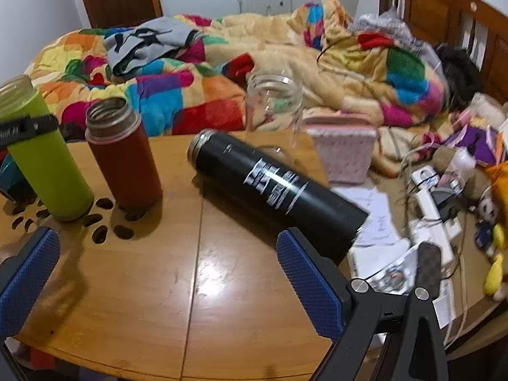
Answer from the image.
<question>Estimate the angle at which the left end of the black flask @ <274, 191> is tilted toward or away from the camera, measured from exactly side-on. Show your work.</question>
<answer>Ends: left <191, 142>; right <355, 240>
Axis, right to left (right, down, forward): [-0.79, -0.48, 0.39]
Result: away by 22°</answer>
